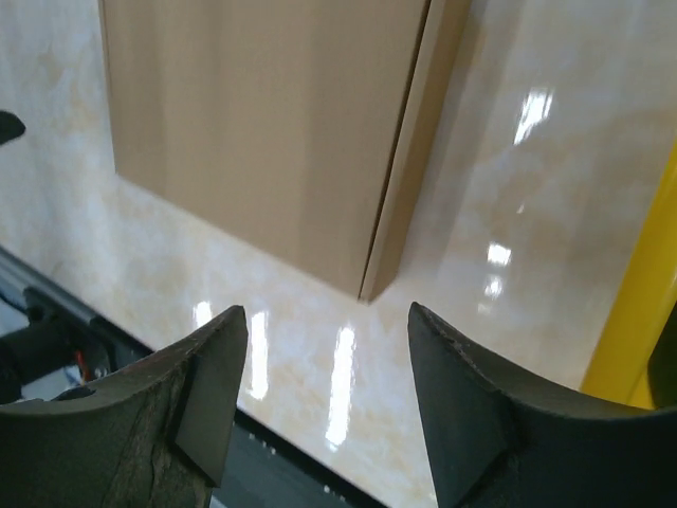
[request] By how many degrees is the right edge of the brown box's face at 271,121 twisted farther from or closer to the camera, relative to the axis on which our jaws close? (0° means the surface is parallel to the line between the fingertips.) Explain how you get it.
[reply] Normal (right, down, forward): [-0.55, 0.32, -0.77]
Line between the fingertips: [1.00, 0.01, 0.01]
Result: 34 degrees closer to the camera
